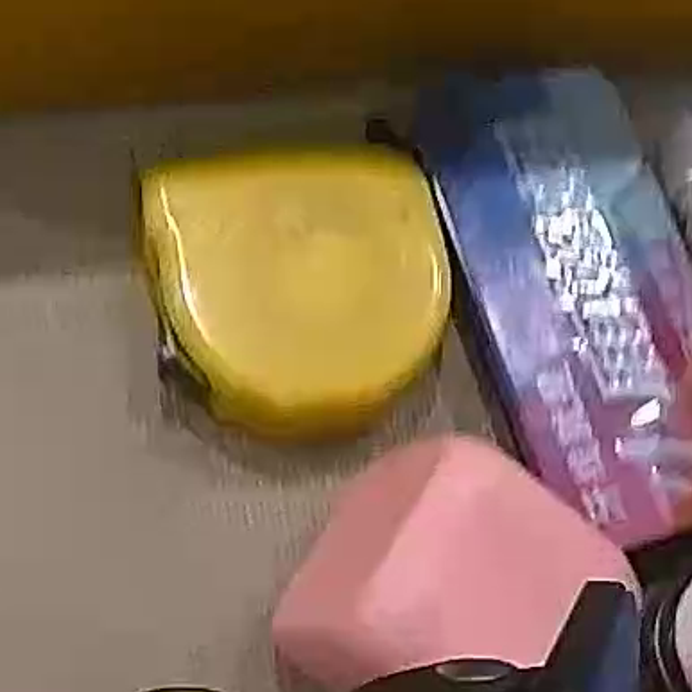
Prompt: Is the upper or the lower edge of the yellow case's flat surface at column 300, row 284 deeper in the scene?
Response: Upper.

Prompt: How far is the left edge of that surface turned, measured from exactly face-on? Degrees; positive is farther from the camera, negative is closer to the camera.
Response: -6

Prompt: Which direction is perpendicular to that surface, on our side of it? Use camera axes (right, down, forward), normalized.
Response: [0.12, -0.35, -0.93]

